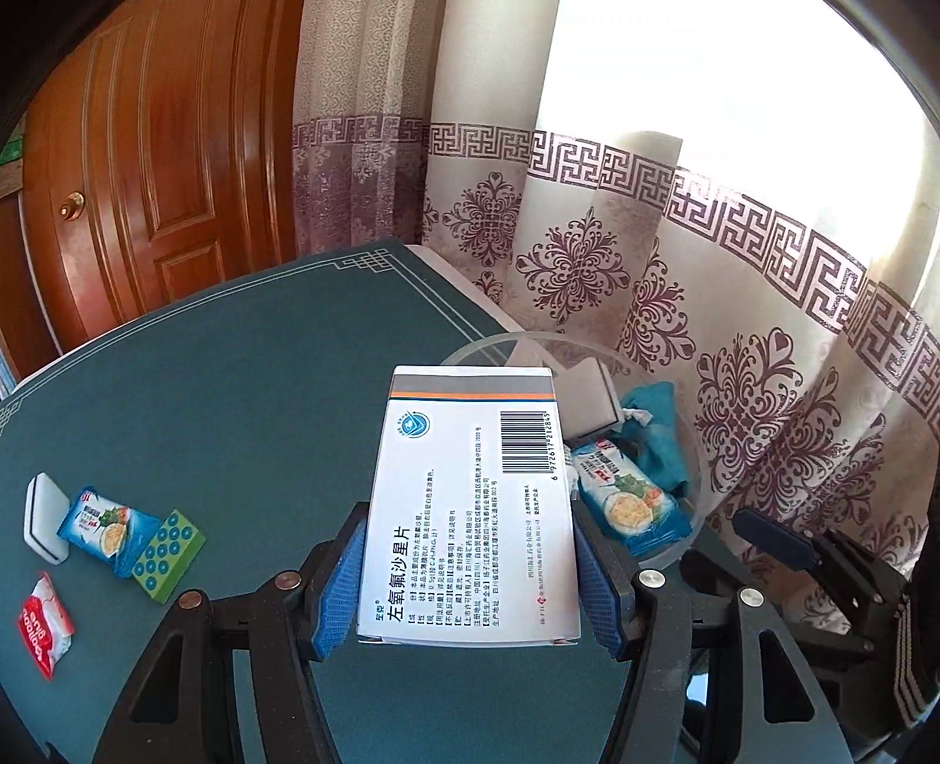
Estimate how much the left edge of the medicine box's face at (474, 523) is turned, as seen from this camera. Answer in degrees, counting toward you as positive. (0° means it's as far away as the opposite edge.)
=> 2
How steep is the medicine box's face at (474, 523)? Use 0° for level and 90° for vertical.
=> 10 degrees
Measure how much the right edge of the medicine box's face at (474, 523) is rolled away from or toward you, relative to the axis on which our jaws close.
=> 0 degrees
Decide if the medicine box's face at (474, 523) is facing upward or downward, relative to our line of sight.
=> upward
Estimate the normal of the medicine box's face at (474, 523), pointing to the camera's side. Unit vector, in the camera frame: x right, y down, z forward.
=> (0.01, -0.64, -0.76)
